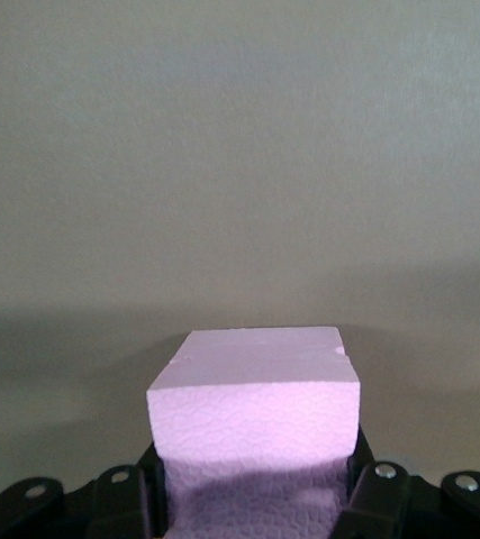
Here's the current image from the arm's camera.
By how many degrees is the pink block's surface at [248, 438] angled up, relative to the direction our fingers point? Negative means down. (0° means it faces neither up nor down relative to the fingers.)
-1
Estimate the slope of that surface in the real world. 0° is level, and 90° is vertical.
1°
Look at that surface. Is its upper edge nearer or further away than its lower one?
Nearer
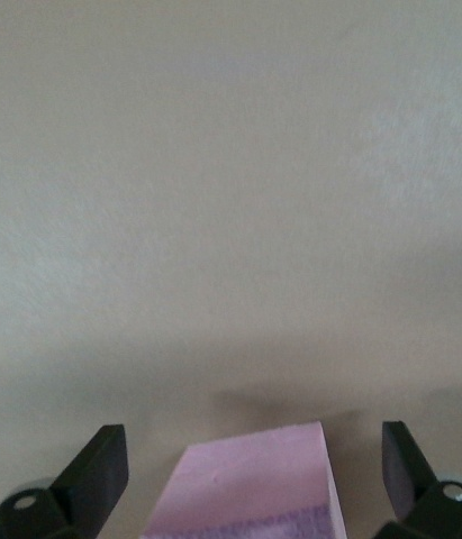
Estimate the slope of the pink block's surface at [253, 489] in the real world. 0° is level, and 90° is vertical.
89°
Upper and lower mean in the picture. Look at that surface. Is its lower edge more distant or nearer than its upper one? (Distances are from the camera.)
Nearer
